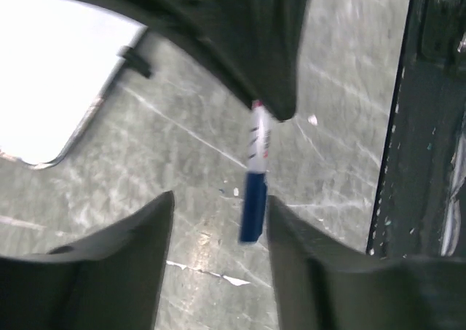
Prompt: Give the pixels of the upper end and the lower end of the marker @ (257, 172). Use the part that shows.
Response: (263, 101) and (250, 243)

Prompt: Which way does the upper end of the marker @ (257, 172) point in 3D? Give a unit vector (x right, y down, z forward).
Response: [0.08, -0.99, -0.13]

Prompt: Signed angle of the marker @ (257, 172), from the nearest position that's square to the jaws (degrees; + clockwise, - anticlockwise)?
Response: 5

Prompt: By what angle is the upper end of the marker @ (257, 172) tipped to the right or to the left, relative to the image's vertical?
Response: to the right by 5 degrees

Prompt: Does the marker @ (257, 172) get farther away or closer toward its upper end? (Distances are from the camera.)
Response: closer

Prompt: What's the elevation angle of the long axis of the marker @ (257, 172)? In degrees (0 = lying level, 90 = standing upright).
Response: 13 degrees

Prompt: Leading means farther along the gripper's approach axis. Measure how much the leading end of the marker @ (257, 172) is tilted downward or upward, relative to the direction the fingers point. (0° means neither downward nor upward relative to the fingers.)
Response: upward by 47 degrees

